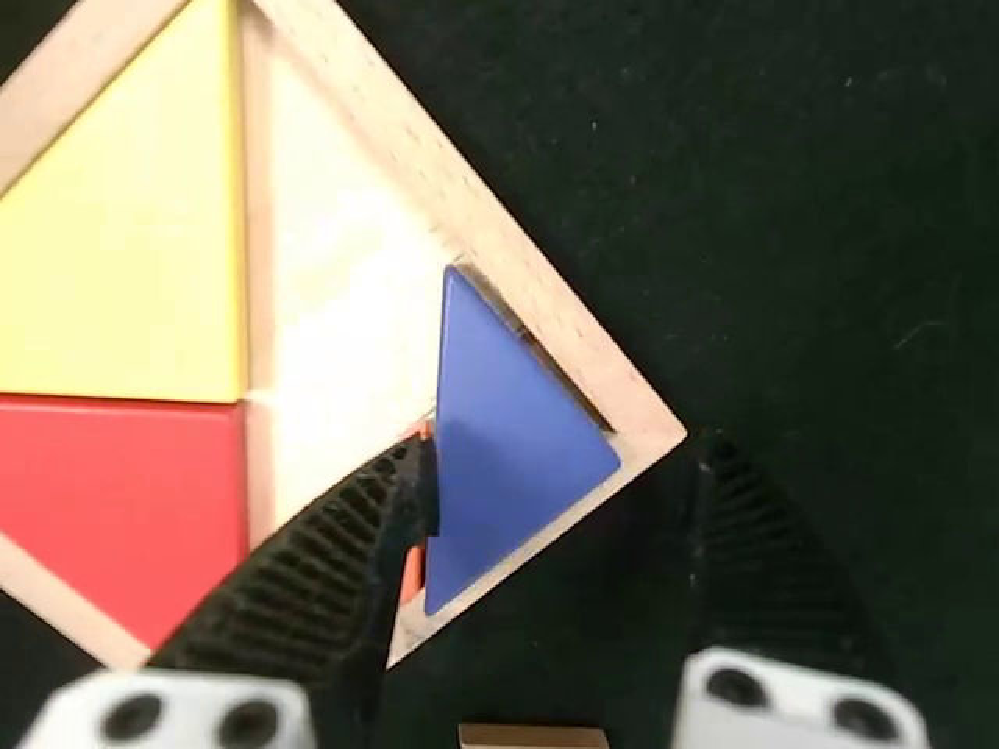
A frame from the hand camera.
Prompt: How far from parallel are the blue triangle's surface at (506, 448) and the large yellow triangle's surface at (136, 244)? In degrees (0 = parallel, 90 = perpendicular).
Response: 10 degrees

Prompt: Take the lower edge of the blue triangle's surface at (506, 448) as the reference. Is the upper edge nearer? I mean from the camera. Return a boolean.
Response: true

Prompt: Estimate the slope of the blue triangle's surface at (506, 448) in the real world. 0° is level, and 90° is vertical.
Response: 9 degrees

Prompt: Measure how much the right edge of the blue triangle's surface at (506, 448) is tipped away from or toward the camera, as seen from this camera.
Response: 2 degrees away from the camera

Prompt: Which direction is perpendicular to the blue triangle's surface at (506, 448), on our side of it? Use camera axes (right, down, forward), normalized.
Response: [0.02, 0.20, -0.98]

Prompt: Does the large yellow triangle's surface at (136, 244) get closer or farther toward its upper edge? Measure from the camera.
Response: closer

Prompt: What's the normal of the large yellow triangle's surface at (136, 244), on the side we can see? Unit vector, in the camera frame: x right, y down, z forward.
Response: [0.13, 0.33, -0.94]

